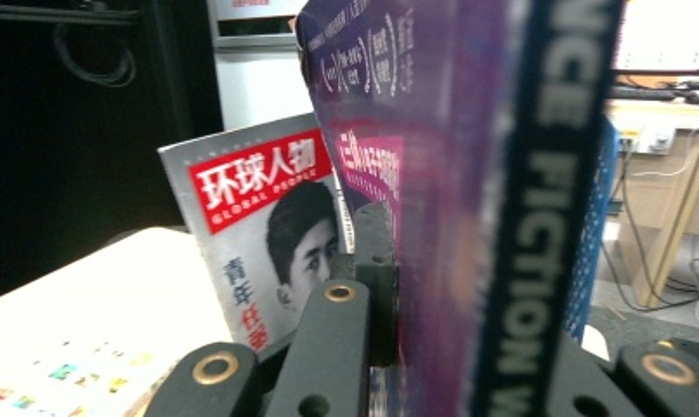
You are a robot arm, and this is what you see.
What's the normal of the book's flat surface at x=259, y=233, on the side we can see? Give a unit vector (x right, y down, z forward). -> [0.85, -0.01, -0.52]
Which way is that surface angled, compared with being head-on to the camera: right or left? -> right
